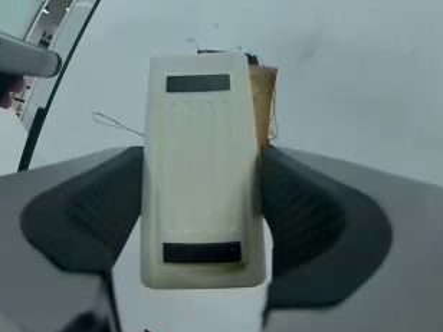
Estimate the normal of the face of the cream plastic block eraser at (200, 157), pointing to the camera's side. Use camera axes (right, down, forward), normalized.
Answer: (0.01, 0.02, -1.00)
